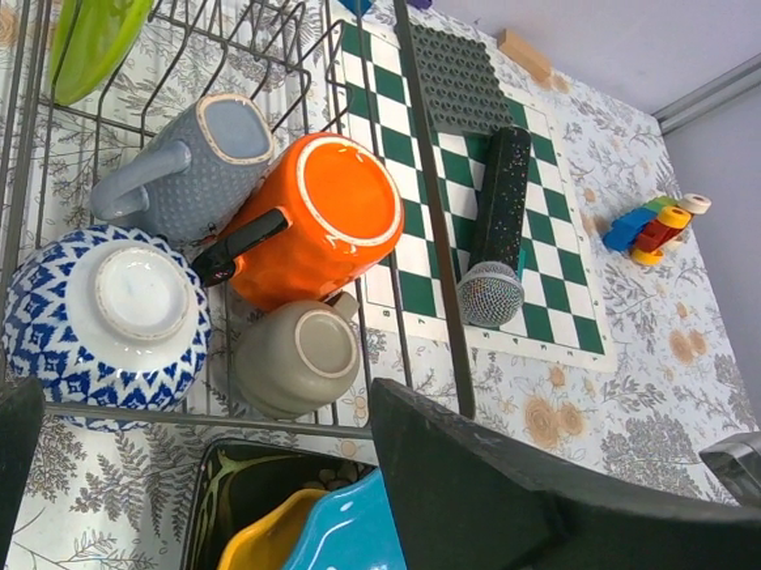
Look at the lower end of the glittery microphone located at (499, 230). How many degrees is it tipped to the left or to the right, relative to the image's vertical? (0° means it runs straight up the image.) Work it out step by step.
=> Ends: lower (484, 326); upper (515, 127)
Result: 9° to the left
